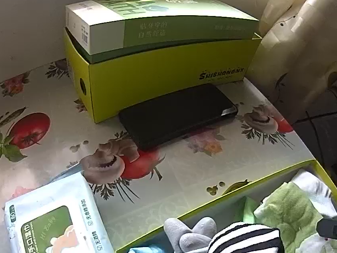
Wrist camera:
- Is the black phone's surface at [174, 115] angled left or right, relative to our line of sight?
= right
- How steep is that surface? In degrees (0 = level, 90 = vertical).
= 1 degree
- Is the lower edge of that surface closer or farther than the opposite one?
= closer
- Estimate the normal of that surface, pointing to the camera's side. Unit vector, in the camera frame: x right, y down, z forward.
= x=0.10, y=-0.67, z=-0.74
